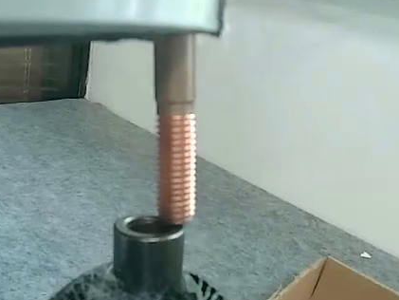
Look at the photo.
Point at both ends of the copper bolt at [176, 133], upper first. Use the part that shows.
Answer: [173, 35] and [178, 224]
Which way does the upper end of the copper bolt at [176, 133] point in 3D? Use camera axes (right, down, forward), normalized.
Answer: x=-0.02, y=-1.00, z=-0.05
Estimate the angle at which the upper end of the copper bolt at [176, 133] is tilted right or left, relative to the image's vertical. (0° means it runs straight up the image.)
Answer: Left by 2°.
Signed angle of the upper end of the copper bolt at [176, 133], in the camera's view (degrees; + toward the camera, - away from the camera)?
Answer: 1
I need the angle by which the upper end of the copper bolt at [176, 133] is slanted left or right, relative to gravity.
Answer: Left by 12°.
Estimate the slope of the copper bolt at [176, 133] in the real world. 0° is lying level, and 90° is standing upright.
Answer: 69°.
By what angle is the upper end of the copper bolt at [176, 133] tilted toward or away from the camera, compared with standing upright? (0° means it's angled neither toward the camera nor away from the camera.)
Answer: Away by 17°.
